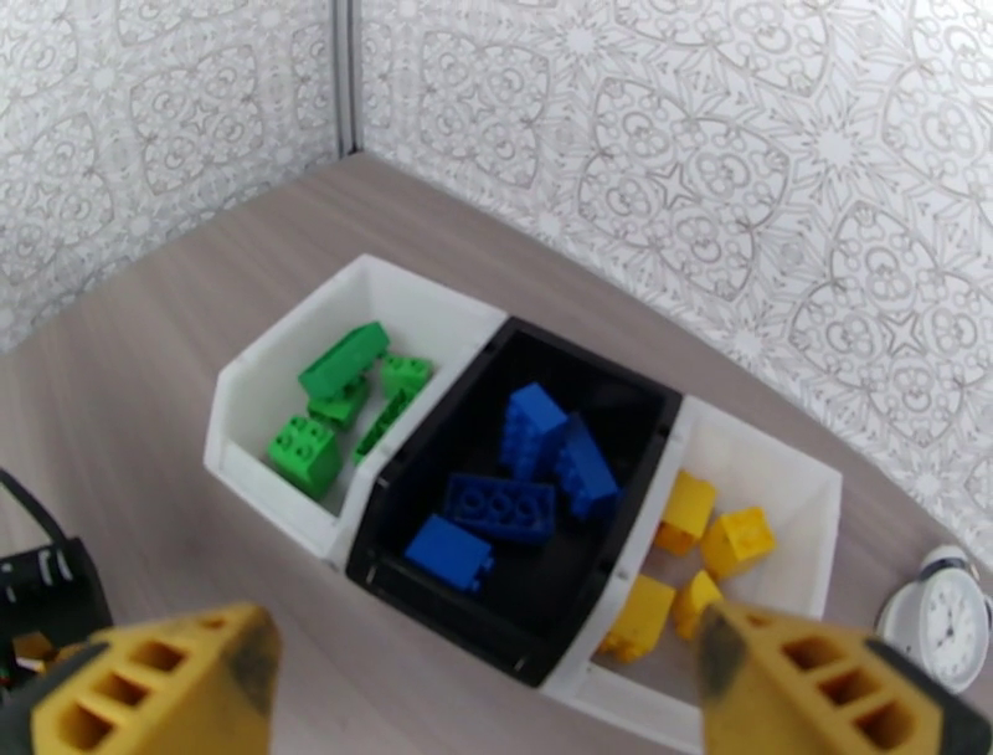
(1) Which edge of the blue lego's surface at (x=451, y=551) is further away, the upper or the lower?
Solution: the upper edge
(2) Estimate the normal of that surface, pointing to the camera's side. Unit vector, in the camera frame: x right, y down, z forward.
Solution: [0.11, -0.65, -0.75]
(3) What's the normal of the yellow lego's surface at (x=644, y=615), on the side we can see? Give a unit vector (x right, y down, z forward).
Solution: [0.14, -0.62, -0.78]
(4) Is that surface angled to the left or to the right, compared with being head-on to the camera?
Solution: right
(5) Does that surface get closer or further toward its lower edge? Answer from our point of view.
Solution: closer
